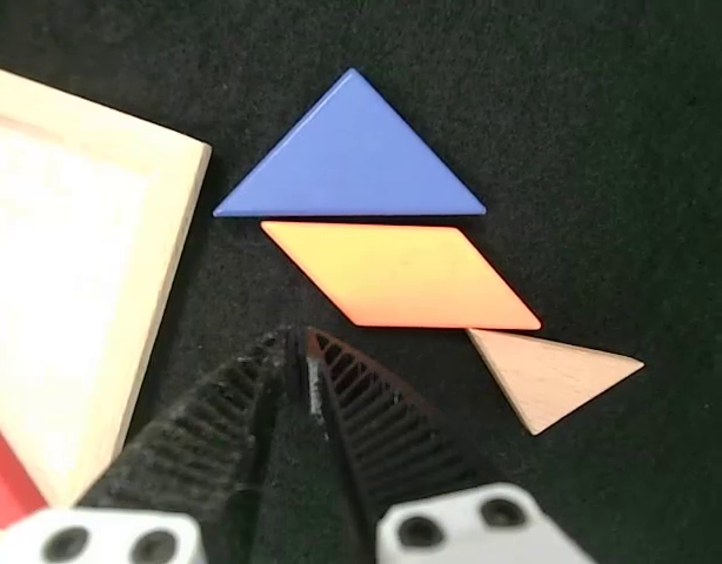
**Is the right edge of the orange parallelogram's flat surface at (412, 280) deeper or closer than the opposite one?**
deeper

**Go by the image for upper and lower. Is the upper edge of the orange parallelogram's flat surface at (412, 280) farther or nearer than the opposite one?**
nearer

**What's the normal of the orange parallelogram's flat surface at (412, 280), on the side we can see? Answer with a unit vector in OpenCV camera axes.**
x=0.09, y=0.18, z=-0.98

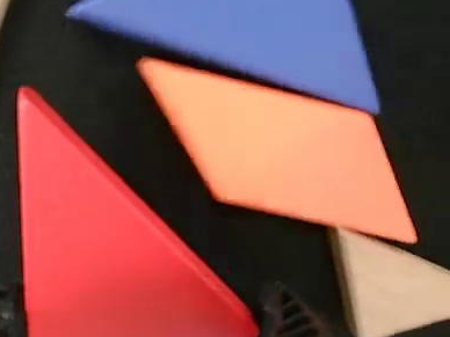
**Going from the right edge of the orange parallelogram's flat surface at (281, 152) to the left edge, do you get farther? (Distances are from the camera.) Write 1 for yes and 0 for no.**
0

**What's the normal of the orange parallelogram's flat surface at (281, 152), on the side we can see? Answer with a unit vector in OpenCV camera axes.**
x=0.26, y=0.33, z=-0.91

